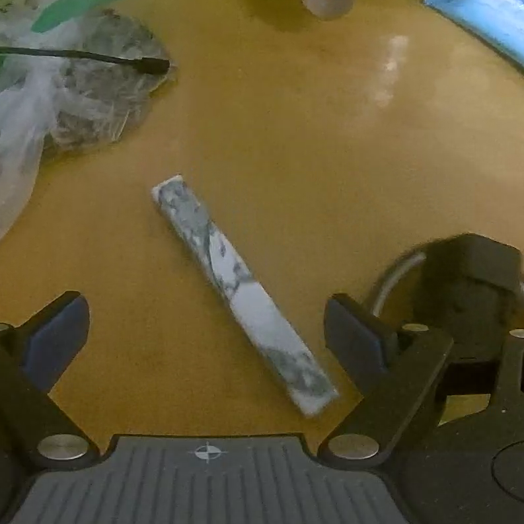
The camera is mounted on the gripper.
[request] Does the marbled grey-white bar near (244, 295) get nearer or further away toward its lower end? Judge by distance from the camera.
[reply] nearer
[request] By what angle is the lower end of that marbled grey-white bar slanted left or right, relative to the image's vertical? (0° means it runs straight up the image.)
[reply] 35° right
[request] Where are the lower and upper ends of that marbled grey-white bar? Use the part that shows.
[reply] (325, 409) and (164, 180)
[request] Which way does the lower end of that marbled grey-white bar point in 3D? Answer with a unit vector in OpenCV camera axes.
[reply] [0.57, 0.76, -0.32]
